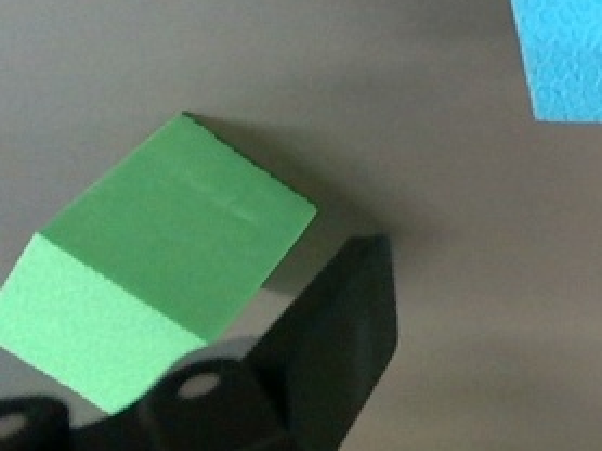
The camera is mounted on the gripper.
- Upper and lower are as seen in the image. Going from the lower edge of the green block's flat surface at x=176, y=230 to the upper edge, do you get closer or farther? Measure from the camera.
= Farther.
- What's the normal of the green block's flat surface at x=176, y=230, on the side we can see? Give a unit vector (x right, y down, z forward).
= (0.36, -0.42, -0.83)
